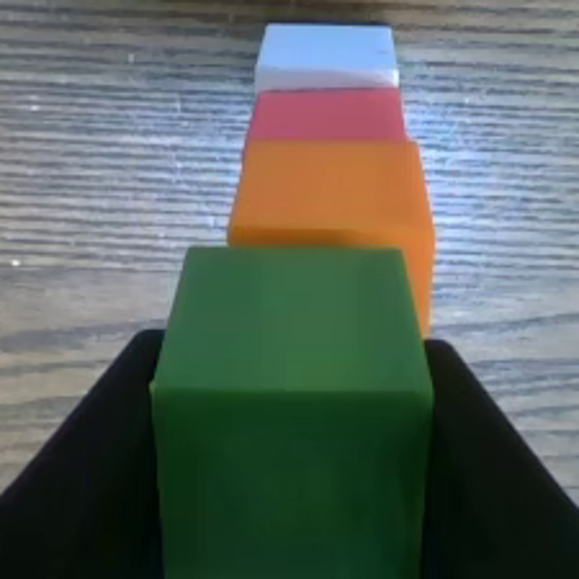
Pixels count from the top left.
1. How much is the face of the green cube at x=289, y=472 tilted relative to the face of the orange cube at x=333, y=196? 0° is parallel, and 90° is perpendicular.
74 degrees
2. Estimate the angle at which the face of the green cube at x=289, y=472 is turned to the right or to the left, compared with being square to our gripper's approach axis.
0 degrees
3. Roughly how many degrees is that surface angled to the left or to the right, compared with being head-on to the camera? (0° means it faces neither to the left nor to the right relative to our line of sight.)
to the left by 1 degree
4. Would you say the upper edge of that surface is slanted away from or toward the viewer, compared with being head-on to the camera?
toward the viewer
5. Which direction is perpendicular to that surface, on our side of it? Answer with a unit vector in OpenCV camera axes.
x=-0.02, y=0.41, z=-0.91
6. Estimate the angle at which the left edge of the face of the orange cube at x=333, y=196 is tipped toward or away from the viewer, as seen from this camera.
0 degrees
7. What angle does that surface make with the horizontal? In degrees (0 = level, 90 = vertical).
85 degrees
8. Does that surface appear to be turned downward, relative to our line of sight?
no
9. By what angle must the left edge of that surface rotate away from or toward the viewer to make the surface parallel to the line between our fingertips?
turn it toward the viewer by 2 degrees
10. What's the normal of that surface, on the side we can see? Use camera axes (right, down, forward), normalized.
x=-0.02, y=-0.77, z=-0.63
